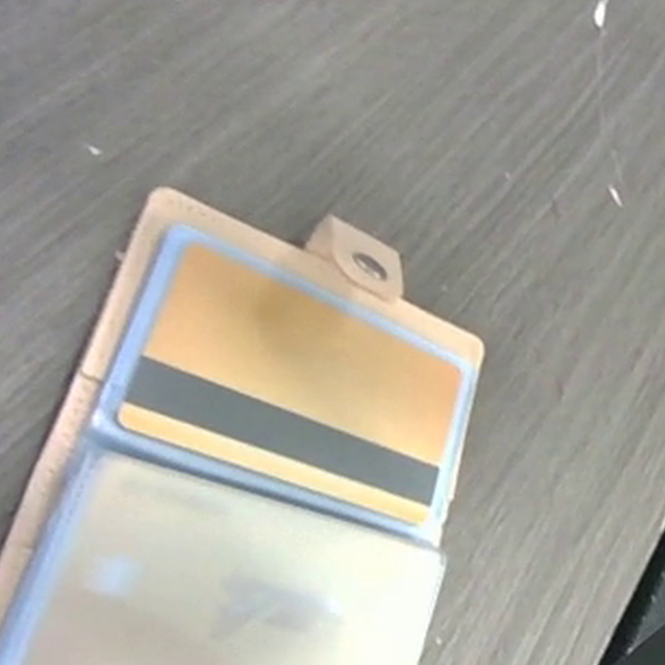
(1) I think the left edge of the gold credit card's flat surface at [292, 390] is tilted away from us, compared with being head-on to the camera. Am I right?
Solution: no
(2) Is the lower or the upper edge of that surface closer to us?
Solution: lower
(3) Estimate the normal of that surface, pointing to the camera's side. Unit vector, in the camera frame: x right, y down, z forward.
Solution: x=0.45, y=-0.28, z=-0.85
